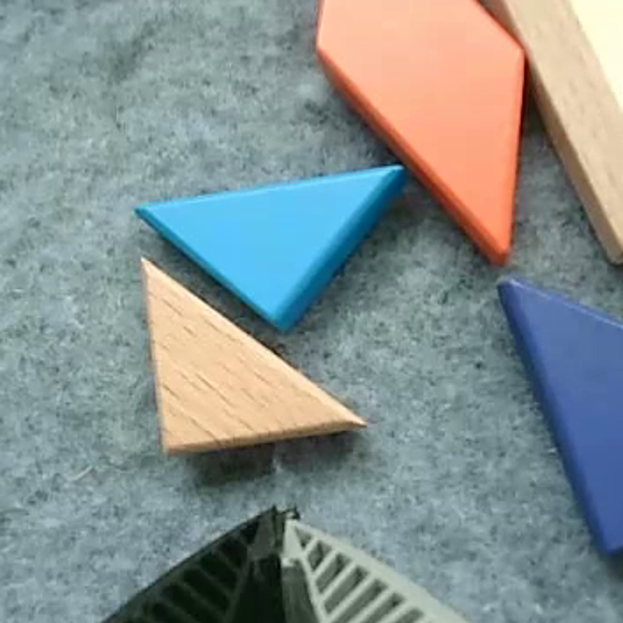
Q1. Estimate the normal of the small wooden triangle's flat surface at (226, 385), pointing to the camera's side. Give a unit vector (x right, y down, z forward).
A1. [-0.16, -0.21, -0.96]

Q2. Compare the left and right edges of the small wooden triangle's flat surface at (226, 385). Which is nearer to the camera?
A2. Right.

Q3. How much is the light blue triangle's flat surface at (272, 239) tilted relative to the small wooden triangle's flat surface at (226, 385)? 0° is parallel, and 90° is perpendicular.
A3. 1°.

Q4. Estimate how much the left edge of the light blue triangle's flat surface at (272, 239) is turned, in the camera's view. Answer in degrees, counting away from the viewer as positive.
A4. 14

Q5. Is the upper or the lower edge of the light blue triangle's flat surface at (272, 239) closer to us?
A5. Lower.

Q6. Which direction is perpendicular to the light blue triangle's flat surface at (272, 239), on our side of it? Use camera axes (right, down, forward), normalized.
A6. [-0.18, -0.22, -0.96]

